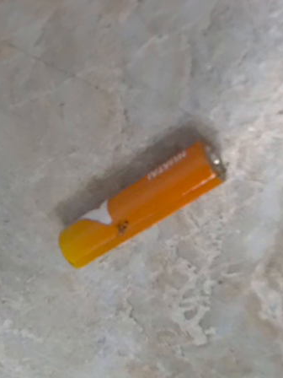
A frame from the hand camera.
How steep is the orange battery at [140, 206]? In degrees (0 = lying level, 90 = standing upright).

2 degrees

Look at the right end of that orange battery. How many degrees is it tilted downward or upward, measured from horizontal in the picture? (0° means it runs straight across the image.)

upward by 32 degrees

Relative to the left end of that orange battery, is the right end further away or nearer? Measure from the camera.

nearer

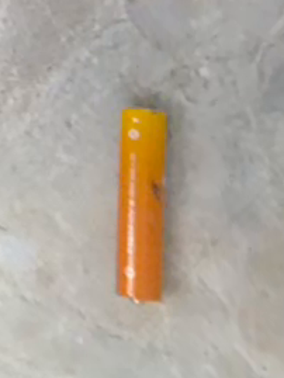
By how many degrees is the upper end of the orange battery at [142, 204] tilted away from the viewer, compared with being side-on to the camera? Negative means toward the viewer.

-2

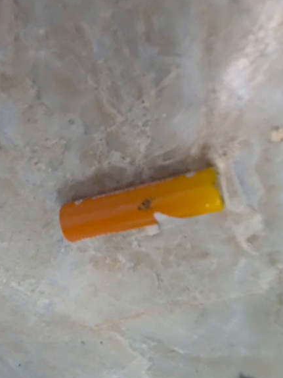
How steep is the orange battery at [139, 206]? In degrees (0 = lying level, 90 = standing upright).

0 degrees

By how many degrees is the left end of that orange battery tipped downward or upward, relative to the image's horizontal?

downward by 14 degrees

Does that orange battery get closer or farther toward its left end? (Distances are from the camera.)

farther

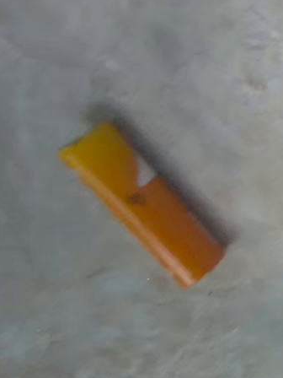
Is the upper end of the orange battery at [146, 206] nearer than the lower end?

yep

